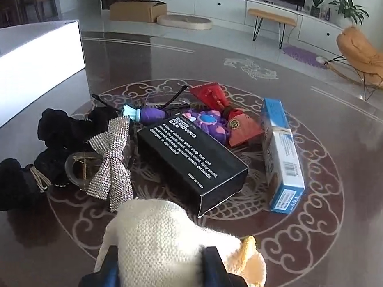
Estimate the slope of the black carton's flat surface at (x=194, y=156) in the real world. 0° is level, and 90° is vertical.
3°.
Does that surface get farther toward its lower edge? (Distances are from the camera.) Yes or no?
No.
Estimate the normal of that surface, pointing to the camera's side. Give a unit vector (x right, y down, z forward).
[0.04, -0.74, -0.67]
